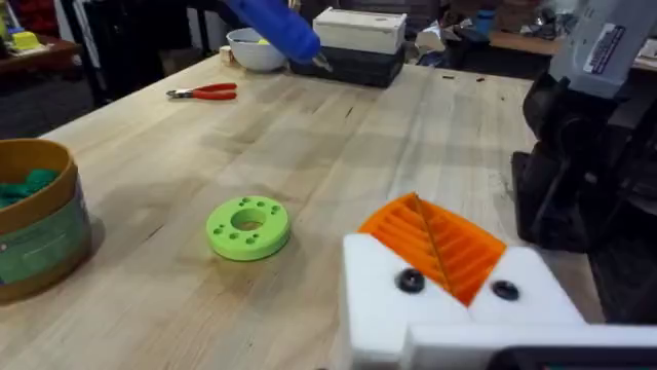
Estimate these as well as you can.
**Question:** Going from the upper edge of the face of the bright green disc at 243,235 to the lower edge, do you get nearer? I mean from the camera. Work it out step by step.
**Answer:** Normal (right, down, forward): [0.03, -0.81, -0.59]
Result: yep

